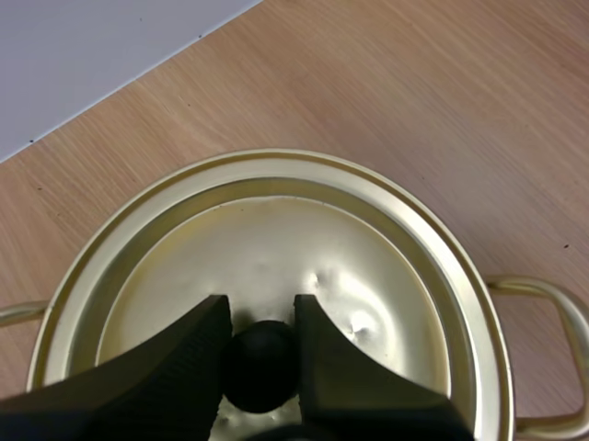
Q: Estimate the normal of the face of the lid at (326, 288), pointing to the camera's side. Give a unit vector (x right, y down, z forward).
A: [-0.06, -0.34, -0.94]
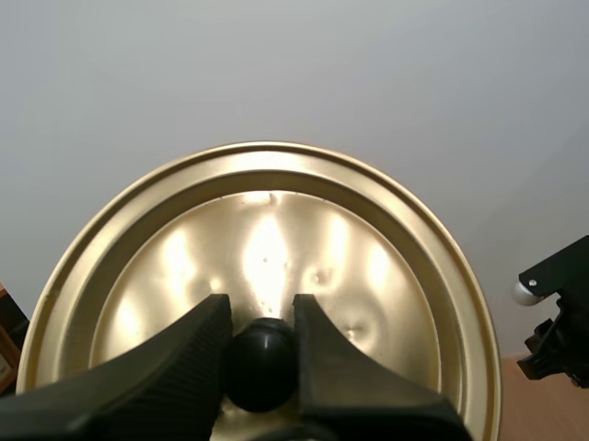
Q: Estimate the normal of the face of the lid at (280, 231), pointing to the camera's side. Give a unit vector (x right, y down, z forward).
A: [-0.02, -0.22, -0.98]
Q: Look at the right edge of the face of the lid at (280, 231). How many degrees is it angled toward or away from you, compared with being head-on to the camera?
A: 3° toward
